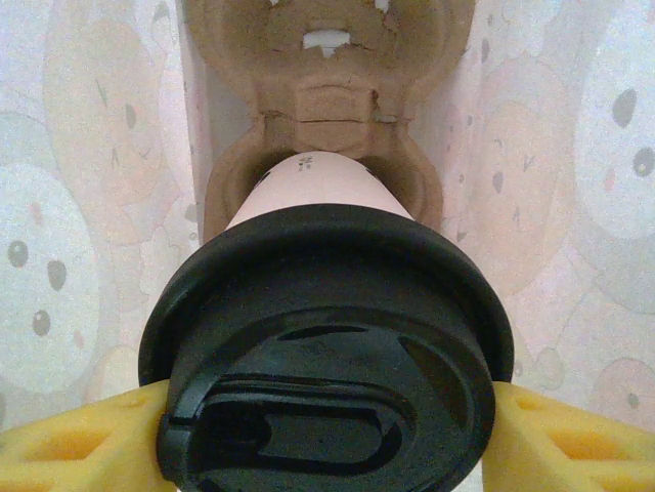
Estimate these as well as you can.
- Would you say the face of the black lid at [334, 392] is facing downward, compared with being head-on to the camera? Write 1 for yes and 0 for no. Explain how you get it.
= Normal (right, down, forward): (0.03, 0.42, -0.90)
Result: 1
